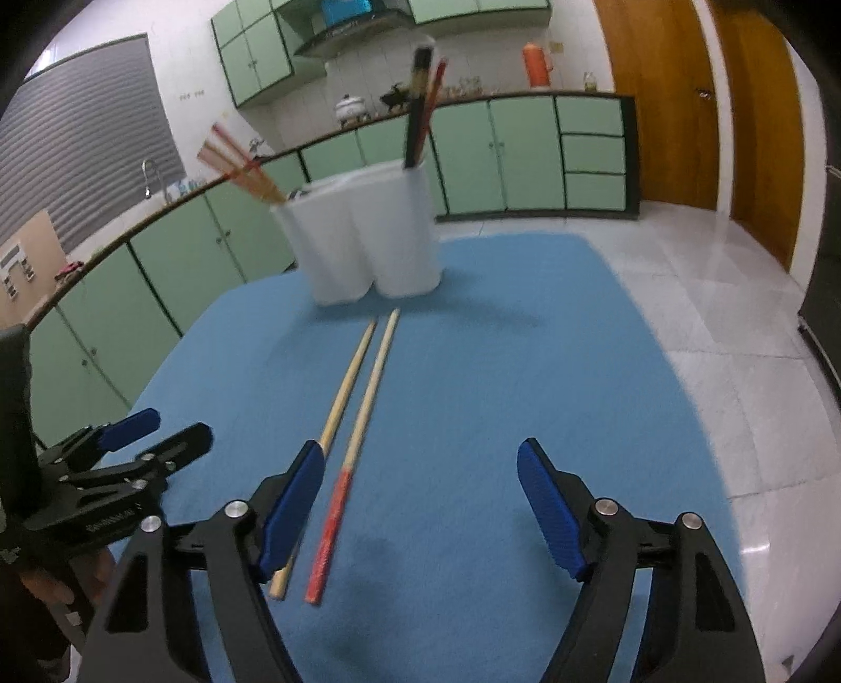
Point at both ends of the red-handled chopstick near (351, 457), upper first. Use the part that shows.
(397, 308) and (312, 604)

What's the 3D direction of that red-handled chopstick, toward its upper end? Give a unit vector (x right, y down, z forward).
(0.13, -0.63, 0.77)

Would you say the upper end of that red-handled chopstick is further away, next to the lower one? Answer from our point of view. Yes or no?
yes

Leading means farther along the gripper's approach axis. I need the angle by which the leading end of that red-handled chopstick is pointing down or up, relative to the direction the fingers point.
28 degrees up

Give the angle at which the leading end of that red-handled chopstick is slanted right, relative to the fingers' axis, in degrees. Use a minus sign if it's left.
8

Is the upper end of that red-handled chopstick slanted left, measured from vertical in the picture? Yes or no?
no

